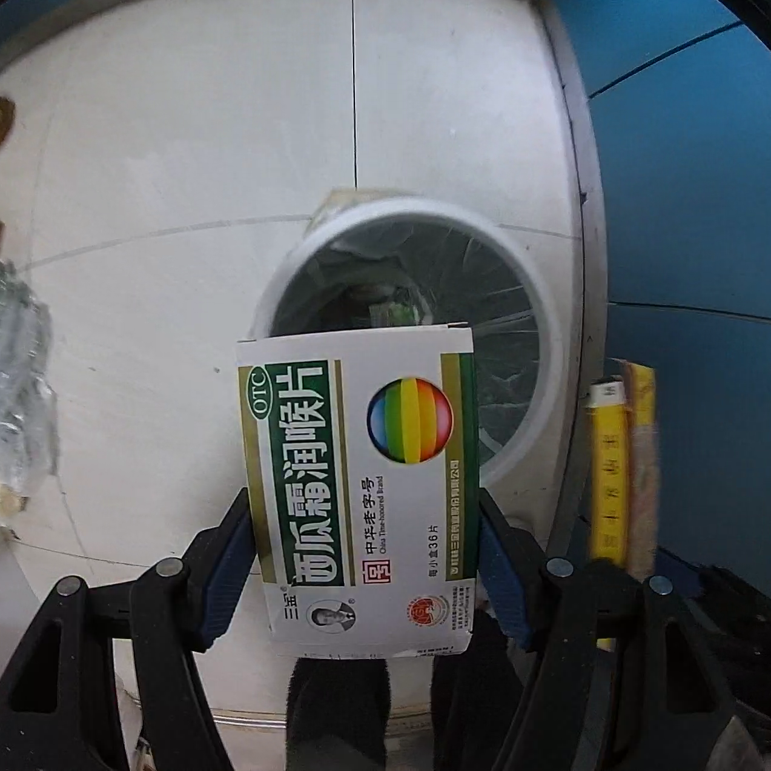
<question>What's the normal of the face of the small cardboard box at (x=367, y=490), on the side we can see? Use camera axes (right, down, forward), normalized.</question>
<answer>x=-0.01, y=-0.01, z=-1.00</answer>
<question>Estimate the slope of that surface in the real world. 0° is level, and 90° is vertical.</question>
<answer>16°</answer>
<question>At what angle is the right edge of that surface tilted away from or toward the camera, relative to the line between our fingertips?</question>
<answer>Toward by 6°</answer>
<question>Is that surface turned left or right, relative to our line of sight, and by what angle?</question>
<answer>Left by 4°</answer>
